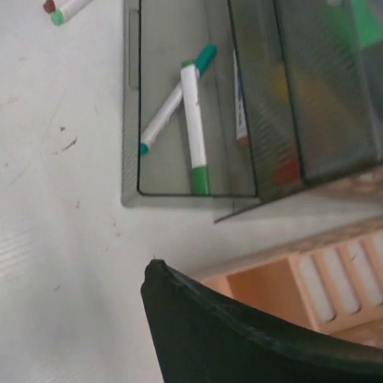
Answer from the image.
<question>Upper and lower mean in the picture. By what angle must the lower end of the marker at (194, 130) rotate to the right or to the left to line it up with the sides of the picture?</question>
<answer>Turn it 7 deg to the left.</answer>
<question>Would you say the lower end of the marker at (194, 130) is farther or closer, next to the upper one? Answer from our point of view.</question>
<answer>Closer.</answer>
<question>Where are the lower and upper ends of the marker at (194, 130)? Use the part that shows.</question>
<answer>(202, 195) and (186, 60)</answer>
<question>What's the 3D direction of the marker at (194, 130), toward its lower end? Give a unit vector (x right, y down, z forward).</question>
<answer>[0.12, 0.99, -0.08]</answer>
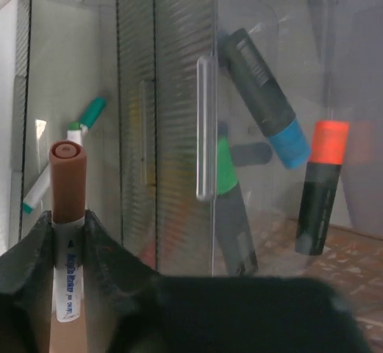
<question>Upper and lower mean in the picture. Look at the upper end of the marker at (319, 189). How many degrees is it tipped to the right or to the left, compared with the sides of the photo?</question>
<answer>11 deg to the right.</answer>
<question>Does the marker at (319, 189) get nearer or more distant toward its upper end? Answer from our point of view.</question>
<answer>Nearer.</answer>
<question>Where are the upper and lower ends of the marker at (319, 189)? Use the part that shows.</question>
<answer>(332, 120) and (307, 255)</answer>
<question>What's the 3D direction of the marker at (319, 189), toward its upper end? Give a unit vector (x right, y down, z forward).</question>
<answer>[0.10, -0.98, -0.14]</answer>
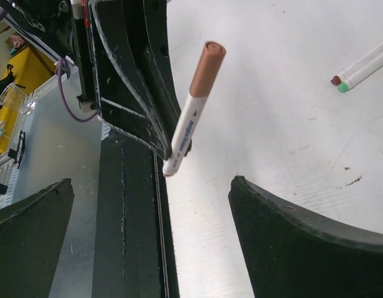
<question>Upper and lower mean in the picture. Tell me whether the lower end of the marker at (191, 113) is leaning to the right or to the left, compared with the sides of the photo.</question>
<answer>To the left.</answer>
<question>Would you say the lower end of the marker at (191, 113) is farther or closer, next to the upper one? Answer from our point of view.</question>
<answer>Farther.</answer>
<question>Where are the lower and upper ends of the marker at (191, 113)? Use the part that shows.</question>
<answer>(168, 177) and (216, 42)</answer>
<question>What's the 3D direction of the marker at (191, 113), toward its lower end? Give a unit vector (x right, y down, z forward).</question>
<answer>[-0.27, 0.66, 0.70]</answer>
